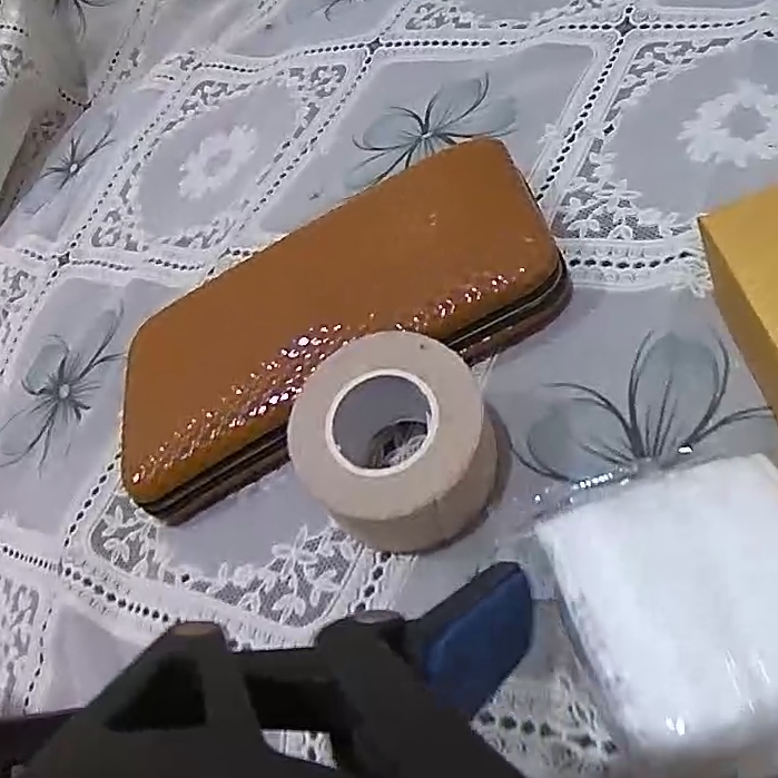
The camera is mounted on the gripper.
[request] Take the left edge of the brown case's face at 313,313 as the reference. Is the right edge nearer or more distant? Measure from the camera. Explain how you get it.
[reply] Normal (right, down, forward): (-0.46, -0.55, -0.70)
Result: Nearer.
